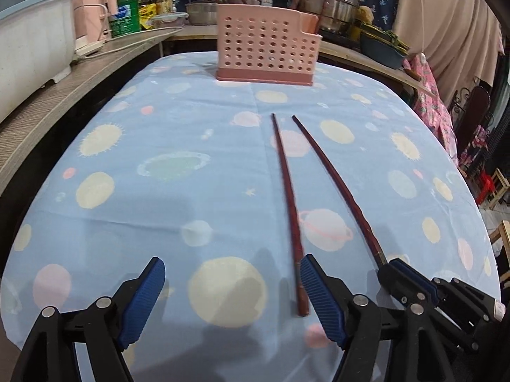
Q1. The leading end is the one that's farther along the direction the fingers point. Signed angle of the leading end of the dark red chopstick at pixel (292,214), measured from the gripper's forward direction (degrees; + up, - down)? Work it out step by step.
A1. Ends: upper (272,113); lower (302,316)
Axis, lower to upper (right, down, forward): (-0.04, -0.77, 0.63)
Fingers: (-0.12, -0.23, 0.97)
Result: 38

